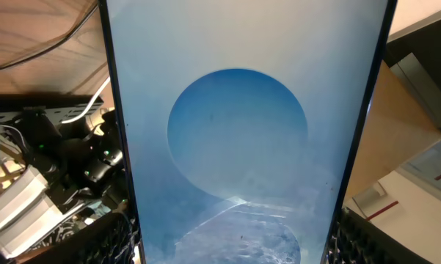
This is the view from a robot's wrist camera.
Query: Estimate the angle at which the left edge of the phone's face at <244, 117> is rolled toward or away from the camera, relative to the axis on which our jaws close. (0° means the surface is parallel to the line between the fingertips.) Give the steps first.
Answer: Normal (right, down, forward): (-0.06, 0.37, -0.93)
Line between the fingertips: (1.00, 0.01, -0.07)
Result: 0°
